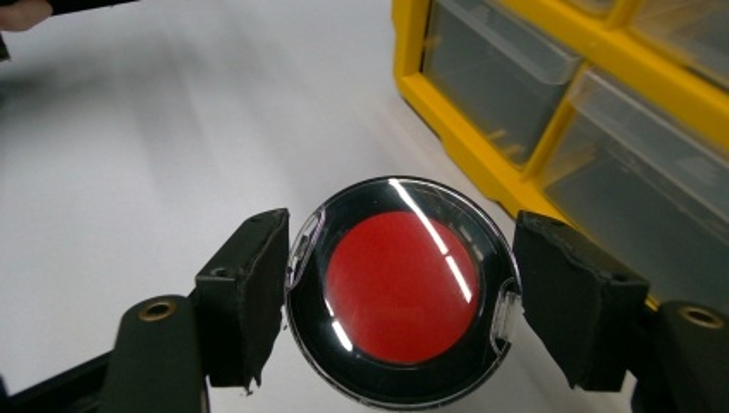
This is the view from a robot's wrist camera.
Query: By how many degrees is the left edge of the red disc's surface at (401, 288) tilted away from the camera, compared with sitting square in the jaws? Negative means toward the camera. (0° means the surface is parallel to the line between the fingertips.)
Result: 5
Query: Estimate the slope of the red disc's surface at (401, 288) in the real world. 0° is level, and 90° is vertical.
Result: 14°
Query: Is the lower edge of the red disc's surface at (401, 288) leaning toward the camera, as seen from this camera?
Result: yes
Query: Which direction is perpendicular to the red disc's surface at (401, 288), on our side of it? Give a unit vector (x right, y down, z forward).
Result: [-0.07, -0.37, -0.93]
